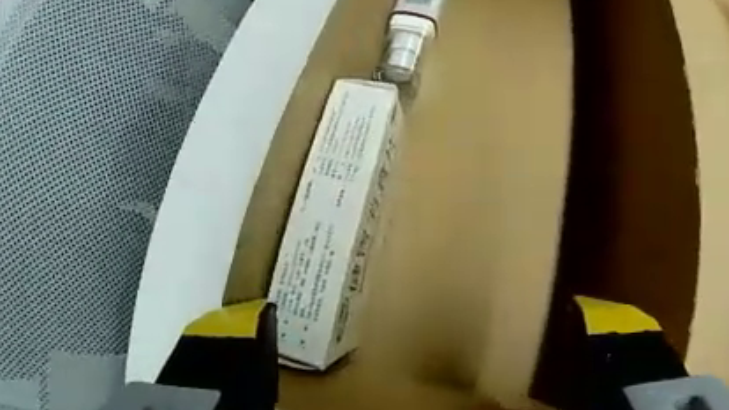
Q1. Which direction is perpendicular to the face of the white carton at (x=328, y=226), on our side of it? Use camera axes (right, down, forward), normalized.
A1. [-0.09, -0.22, -0.97]

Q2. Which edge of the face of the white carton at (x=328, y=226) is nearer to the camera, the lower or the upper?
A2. The lower edge.

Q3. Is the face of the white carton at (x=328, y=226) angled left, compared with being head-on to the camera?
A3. Yes.

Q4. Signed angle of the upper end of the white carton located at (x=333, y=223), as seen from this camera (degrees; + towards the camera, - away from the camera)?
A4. -8

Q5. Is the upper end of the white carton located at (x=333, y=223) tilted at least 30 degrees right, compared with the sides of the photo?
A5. No.

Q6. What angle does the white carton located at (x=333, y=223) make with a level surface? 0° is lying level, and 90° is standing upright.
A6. 1 degree.

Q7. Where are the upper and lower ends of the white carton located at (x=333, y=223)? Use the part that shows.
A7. (x=372, y=80) and (x=301, y=367)

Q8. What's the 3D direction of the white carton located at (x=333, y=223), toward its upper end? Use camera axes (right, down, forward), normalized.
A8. [0.23, -0.96, 0.18]

